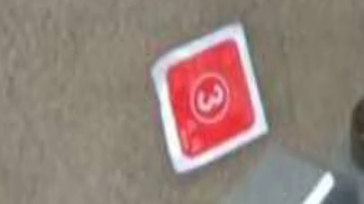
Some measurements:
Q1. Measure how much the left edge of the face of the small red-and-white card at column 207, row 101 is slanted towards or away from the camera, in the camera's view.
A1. away from the camera by 2°

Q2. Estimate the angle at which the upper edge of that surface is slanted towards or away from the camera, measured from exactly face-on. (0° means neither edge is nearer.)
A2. towards the camera by 2°

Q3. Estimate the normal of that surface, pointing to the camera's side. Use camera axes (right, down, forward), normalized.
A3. x=-0.06, y=0.04, z=-1.00

